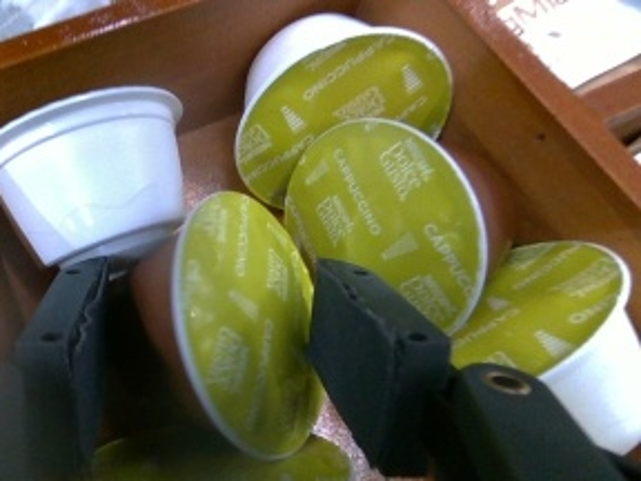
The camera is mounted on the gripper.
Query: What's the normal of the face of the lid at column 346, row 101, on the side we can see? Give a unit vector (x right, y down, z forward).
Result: (0.30, 0.70, -0.64)
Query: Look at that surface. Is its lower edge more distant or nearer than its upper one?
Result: more distant
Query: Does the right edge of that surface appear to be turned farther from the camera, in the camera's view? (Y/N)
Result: Y
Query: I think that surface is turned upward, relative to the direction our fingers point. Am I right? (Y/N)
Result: N
